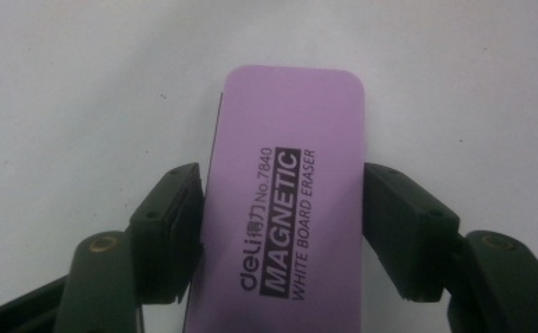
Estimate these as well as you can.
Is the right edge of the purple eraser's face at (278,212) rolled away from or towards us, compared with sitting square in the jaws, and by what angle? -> towards us by 2 degrees
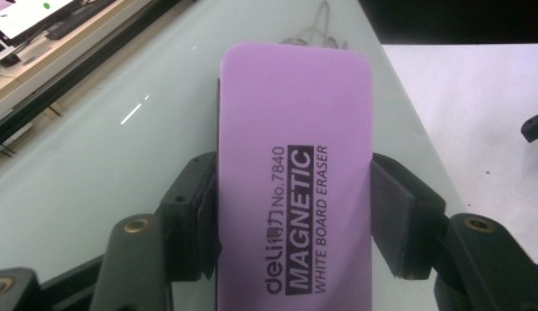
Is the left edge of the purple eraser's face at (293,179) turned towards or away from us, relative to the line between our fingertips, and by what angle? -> towards us by 7 degrees
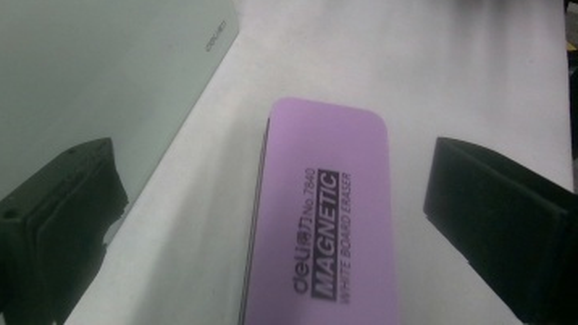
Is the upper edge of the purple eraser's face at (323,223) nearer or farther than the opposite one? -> farther
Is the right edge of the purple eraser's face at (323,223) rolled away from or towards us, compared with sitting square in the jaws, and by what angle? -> away from us by 5 degrees
